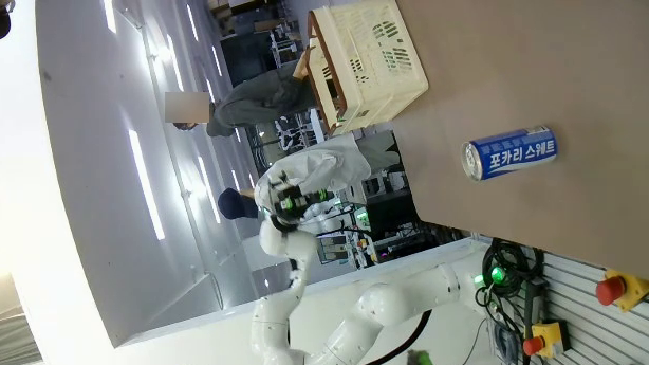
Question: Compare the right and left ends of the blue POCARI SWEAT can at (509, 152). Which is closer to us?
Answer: the left end

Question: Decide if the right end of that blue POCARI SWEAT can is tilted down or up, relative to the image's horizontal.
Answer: up

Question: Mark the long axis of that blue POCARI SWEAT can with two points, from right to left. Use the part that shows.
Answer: (556, 140) and (463, 165)

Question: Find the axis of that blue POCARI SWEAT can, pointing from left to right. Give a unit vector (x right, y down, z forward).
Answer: (0.95, -0.31, 0.08)

